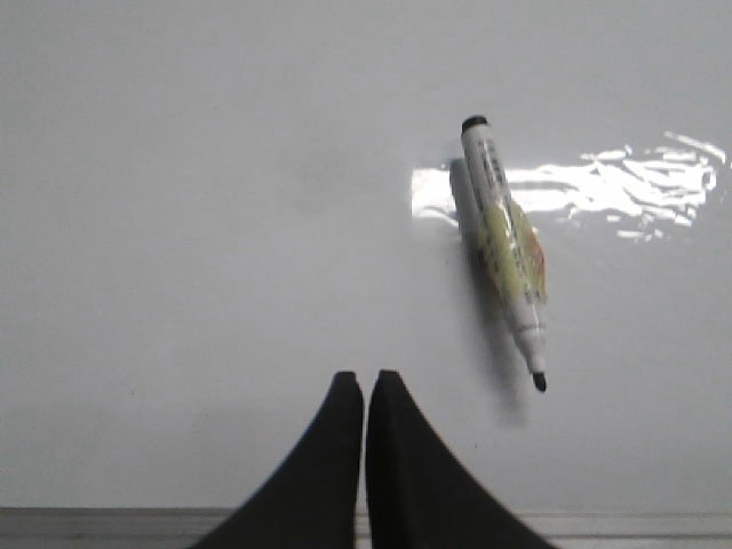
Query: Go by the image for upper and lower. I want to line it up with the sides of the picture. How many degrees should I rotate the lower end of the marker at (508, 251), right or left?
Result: Turn it 15° left.
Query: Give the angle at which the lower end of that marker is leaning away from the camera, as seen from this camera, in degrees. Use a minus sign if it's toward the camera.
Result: -17
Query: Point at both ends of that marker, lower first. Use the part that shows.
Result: (546, 391) and (472, 116)
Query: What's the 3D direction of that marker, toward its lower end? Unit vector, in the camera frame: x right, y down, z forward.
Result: [0.17, 0.94, -0.28]
